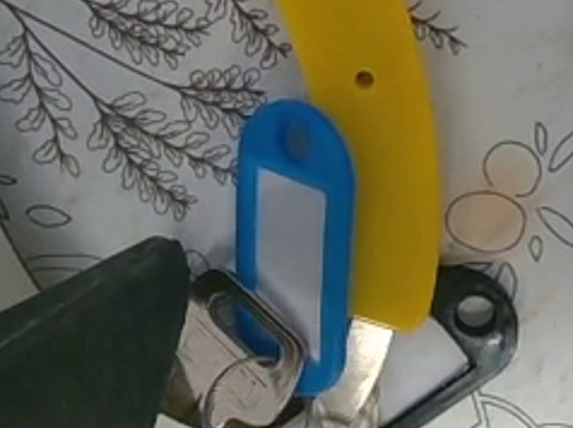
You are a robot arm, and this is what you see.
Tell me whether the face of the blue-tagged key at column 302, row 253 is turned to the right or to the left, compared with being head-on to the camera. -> Left
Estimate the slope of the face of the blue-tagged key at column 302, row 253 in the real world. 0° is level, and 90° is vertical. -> 15 deg
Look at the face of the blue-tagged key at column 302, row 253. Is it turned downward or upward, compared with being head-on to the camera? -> Down
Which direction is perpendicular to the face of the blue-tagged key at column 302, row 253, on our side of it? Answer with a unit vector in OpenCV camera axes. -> x=-0.40, y=0.37, z=-0.84
